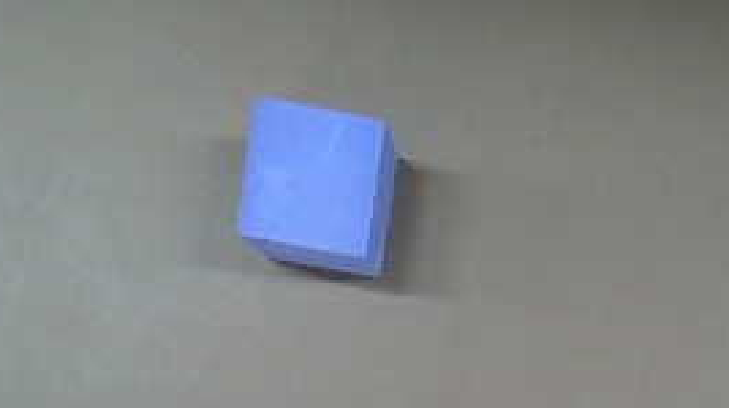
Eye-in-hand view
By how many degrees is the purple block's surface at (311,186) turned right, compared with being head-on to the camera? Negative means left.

-4

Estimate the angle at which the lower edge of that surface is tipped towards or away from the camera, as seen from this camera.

7 degrees towards.

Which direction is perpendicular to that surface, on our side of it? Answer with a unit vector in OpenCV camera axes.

[-0.03, -0.12, -0.99]

